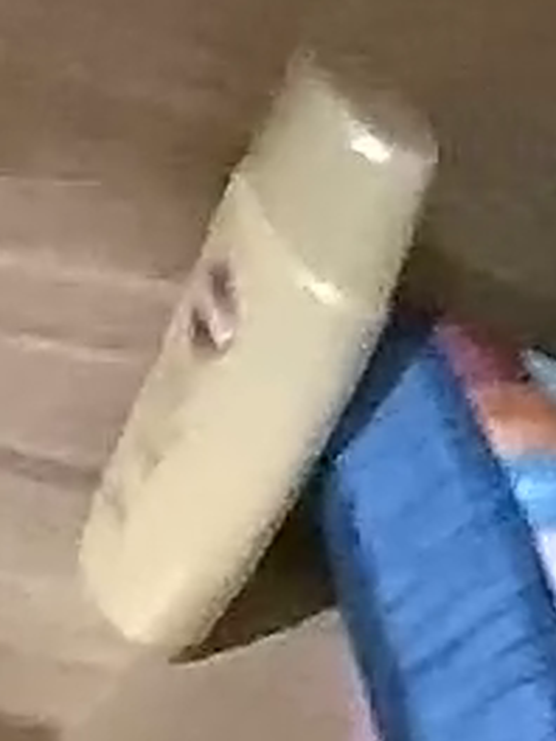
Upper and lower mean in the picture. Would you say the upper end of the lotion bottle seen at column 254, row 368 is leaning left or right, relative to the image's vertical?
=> Right.
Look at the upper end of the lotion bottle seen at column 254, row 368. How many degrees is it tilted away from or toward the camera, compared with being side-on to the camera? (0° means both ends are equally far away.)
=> 28 degrees toward the camera.
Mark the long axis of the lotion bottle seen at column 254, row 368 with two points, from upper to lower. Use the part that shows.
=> column 375, row 86 and column 111, row 641
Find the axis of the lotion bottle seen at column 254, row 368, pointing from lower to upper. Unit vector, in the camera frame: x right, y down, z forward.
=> [0.43, -0.78, -0.45]
